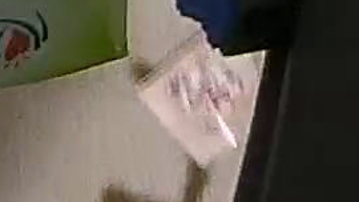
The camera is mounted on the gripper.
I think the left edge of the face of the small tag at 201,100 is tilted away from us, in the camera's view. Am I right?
no
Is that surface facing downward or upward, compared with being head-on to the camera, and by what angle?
2 deg upward
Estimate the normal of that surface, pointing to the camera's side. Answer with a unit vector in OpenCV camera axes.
x=0.22, y=-0.04, z=-0.97
